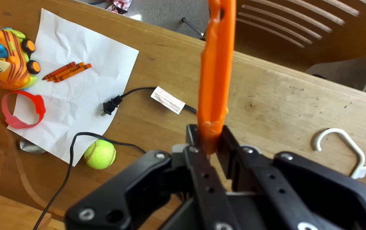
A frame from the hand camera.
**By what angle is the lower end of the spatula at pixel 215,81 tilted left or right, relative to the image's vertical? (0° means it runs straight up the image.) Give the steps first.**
Ends: lower 207,154; upper 225,0
Result: left by 6°

